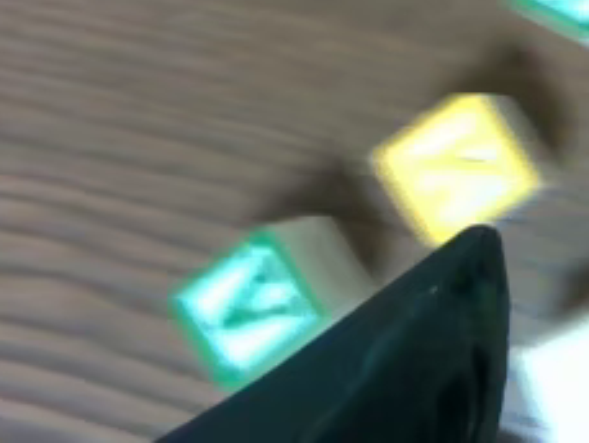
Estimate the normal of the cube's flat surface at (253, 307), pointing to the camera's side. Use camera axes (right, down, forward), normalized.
(-0.46, 0.05, -0.89)
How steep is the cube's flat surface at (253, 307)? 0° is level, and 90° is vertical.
1 degree.
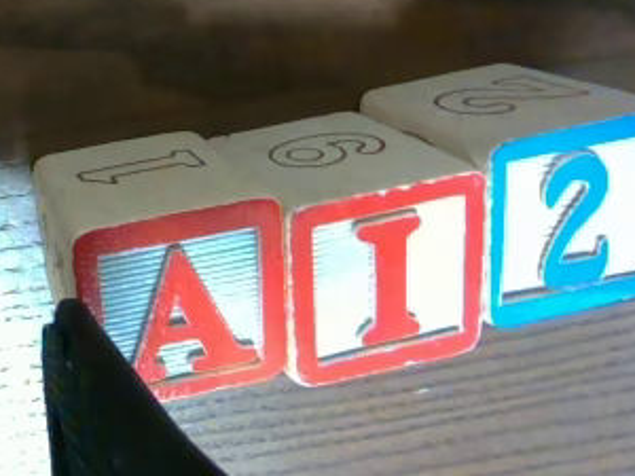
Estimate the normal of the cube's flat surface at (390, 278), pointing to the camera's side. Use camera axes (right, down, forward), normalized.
(0.49, 0.38, -0.78)
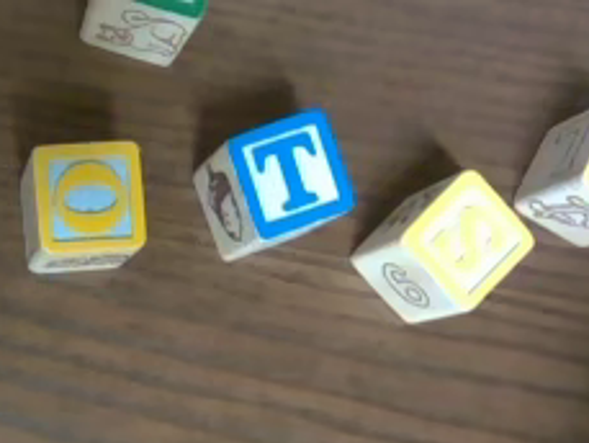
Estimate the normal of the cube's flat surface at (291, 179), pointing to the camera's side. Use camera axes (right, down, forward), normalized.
(0.38, -0.22, -0.90)
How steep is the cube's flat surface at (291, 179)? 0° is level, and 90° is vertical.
2 degrees.
